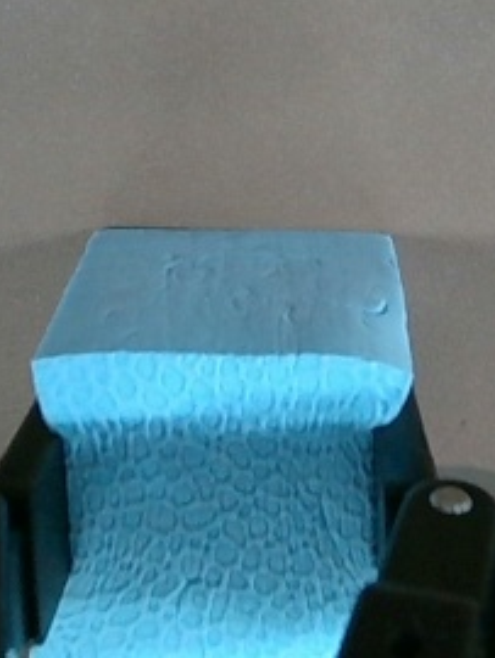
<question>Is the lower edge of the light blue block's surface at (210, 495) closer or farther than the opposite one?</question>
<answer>farther</answer>
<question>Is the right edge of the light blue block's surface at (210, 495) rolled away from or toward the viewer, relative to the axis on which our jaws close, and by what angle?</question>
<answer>2° away</answer>
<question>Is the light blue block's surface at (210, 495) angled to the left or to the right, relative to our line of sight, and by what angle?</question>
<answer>2° left</answer>
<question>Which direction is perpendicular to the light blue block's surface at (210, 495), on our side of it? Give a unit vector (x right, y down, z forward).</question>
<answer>[0.00, 0.24, -0.97]</answer>
